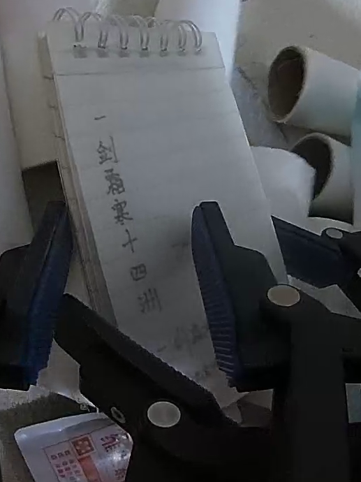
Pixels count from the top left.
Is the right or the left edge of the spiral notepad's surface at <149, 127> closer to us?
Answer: left
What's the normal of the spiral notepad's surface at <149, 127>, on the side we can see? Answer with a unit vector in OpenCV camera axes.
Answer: x=0.49, y=0.10, z=-0.87
